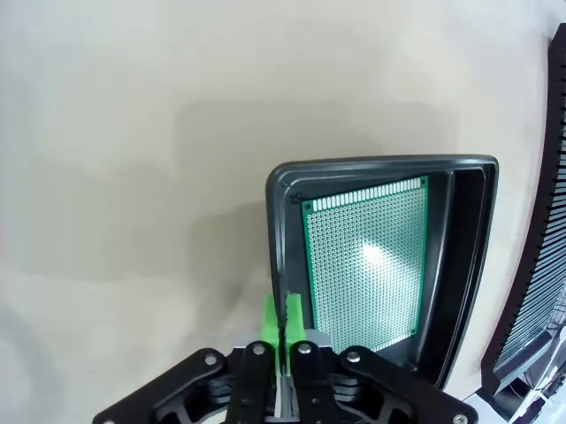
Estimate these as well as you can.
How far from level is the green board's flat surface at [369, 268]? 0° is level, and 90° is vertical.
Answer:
4°
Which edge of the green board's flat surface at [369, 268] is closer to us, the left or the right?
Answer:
left
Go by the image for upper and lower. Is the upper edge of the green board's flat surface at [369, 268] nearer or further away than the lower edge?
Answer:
nearer
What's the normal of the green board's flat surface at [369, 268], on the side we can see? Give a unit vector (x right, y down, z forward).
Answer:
(0.28, 0.28, -0.92)
